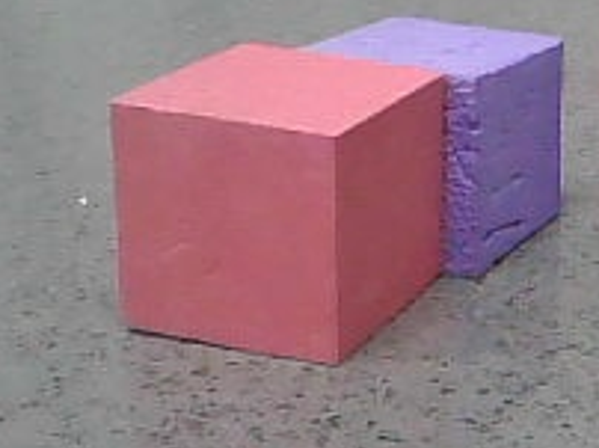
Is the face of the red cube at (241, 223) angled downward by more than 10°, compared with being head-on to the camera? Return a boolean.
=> True
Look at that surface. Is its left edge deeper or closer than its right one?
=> Deeper
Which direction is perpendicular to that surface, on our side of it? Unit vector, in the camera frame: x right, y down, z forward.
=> x=-0.51, y=0.34, z=-0.79
